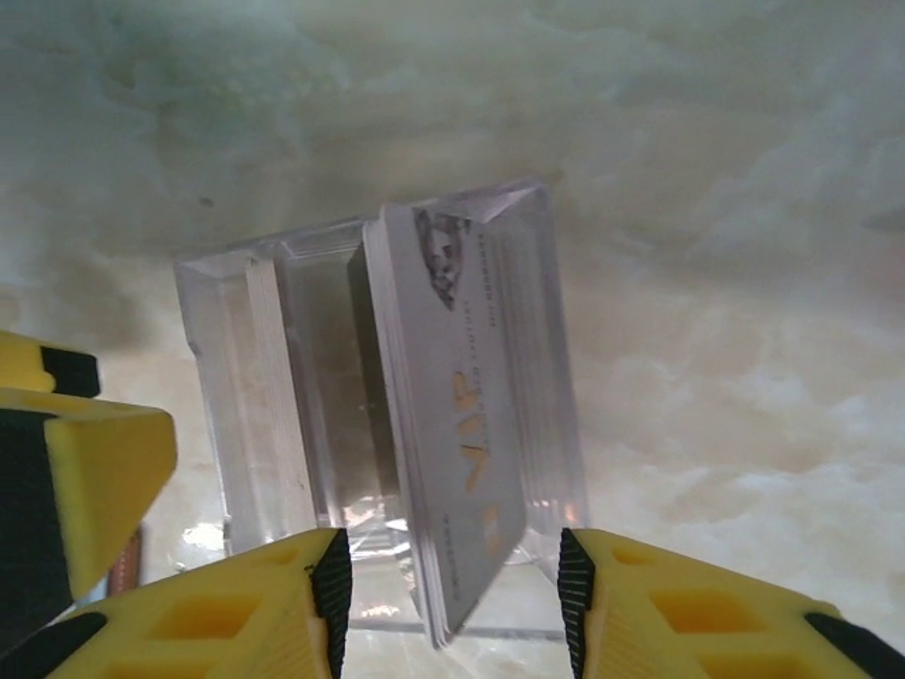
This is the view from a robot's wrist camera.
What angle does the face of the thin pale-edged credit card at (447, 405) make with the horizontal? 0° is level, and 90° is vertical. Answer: 70°
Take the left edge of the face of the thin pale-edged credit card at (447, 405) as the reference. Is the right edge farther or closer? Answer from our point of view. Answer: farther
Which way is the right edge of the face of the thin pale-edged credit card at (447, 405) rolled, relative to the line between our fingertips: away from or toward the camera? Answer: away
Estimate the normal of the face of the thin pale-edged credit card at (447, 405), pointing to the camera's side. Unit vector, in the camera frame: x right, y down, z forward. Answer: x=0.87, y=-0.11, z=-0.49
